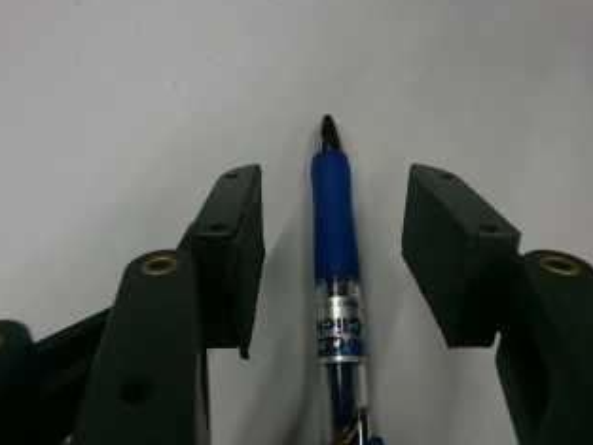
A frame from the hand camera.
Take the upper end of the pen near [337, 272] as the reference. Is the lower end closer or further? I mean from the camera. closer
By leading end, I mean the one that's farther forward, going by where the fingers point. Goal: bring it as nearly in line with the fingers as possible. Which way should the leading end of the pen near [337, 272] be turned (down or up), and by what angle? turn it 48 degrees down
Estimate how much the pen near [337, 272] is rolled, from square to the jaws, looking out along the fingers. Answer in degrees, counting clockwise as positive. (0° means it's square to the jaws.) -2
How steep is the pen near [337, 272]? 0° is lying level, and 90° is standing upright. 2 degrees
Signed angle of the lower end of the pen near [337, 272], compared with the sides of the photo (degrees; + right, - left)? 4
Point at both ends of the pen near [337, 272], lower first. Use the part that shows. [348, 444] and [327, 116]
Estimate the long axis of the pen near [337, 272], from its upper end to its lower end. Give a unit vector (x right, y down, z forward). (0.02, 0.91, -0.41)
